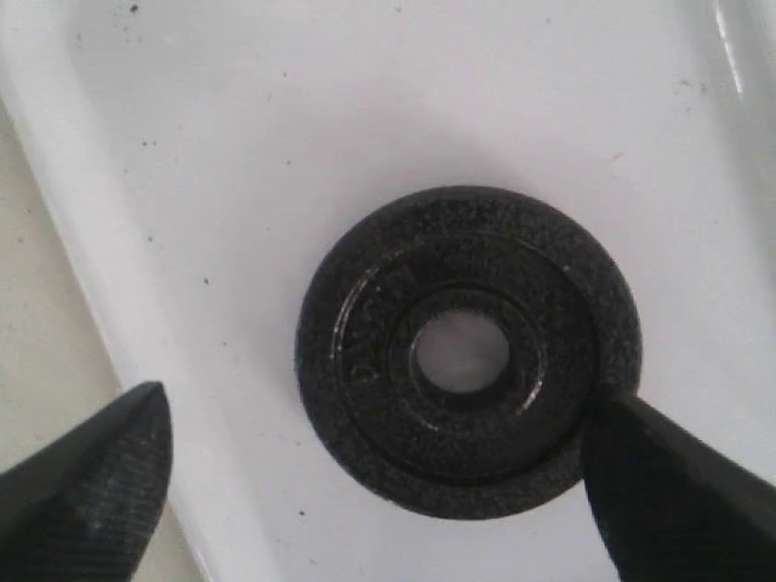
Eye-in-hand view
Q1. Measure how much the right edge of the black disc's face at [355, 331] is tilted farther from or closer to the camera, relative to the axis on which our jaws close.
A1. Closer to the camera by 5°

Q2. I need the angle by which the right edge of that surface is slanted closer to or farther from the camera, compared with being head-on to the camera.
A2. Closer to the camera by 7°

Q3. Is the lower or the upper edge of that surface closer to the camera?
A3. The upper edge

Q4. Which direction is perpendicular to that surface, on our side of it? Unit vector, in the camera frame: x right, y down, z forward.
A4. x=-0.07, y=0.17, z=-0.98

